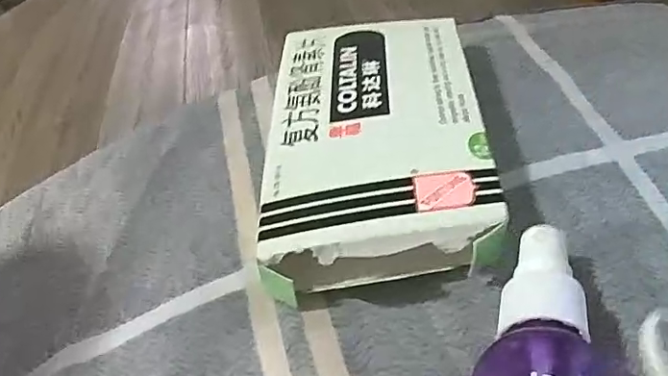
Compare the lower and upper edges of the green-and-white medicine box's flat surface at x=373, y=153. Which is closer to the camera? Lower.
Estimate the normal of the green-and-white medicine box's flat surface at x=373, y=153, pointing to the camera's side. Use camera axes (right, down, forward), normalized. (-0.17, -0.72, -0.67)
